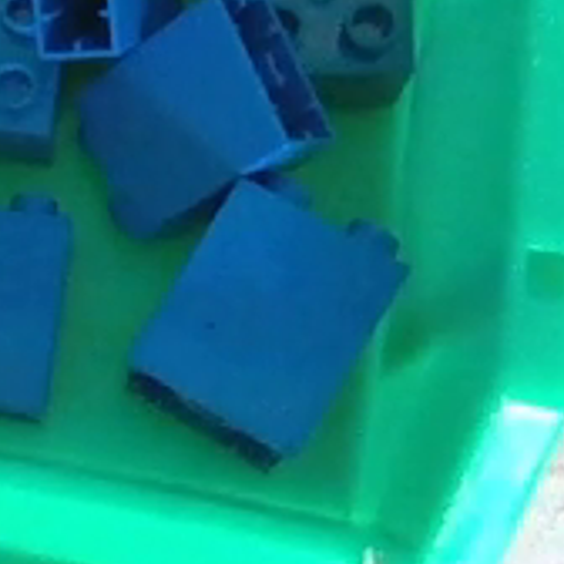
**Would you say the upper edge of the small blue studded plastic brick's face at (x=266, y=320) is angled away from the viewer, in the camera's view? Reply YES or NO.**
YES

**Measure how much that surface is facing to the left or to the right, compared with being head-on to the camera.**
7° right.

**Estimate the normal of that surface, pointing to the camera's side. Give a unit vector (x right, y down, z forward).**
[0.12, -0.22, -0.97]

